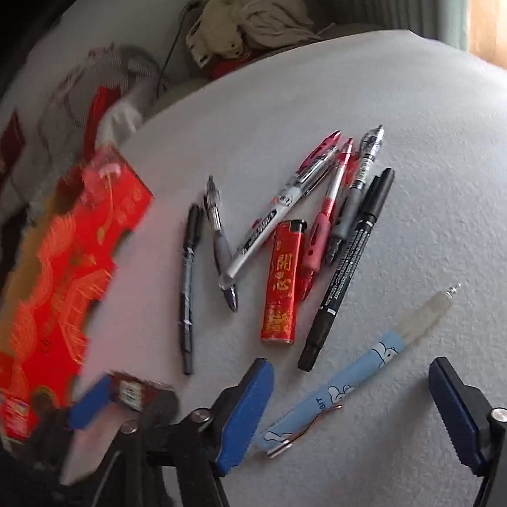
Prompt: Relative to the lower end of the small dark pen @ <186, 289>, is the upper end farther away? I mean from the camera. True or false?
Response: true

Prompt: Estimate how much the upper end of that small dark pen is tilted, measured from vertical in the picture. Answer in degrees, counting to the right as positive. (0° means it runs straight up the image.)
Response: 4

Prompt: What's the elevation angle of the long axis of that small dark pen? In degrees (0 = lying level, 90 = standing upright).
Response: 1 degree

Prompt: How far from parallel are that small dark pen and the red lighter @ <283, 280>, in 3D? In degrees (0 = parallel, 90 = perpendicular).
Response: 14 degrees

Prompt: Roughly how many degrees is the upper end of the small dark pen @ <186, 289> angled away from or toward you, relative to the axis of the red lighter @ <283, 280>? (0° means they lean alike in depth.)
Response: away by 11 degrees

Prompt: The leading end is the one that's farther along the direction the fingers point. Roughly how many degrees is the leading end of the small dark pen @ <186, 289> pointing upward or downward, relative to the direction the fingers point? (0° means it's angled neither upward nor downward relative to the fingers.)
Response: up by 50 degrees

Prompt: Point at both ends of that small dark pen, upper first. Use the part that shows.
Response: <197, 204> and <186, 375>

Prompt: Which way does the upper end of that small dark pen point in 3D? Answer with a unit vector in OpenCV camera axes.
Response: [-0.04, -0.81, 0.59]

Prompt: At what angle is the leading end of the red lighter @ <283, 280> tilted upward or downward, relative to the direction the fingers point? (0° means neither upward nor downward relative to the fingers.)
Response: up by 54 degrees

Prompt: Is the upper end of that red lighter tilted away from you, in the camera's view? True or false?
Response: true

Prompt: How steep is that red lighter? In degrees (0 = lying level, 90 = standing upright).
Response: 2 degrees

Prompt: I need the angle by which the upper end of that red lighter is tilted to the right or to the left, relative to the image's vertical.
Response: right by 6 degrees

